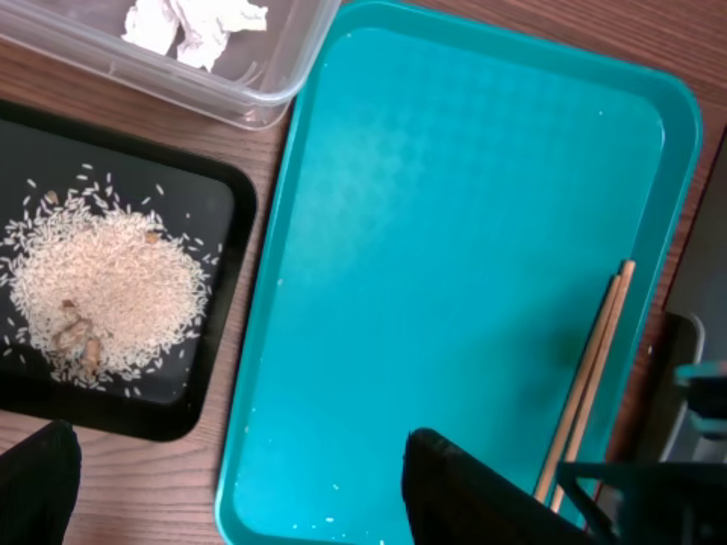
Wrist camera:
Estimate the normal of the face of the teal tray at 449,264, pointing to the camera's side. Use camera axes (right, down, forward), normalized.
x=0.34, y=0.14, z=-0.93
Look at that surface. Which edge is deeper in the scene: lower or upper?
the lower edge
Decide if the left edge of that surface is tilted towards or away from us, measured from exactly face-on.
towards us
